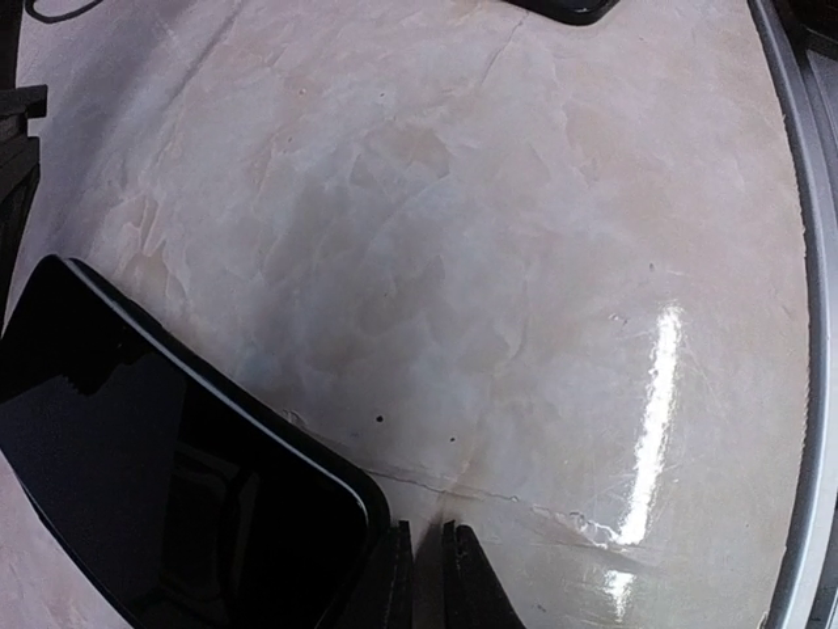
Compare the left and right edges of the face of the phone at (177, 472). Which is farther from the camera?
the left edge

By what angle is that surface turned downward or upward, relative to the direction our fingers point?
upward by 43°

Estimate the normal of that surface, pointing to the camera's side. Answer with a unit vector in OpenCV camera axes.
x=-0.13, y=-0.28, z=-0.95

